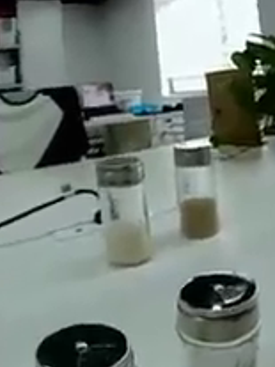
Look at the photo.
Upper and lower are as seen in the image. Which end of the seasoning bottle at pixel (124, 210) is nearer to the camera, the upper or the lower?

Upper

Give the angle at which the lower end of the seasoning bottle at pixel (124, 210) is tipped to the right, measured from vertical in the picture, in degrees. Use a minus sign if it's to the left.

4

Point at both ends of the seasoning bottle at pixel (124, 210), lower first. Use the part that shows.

(128, 264) and (120, 156)

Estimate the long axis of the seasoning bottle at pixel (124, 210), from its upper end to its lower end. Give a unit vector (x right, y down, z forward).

x=0.06, y=0.97, z=0.22

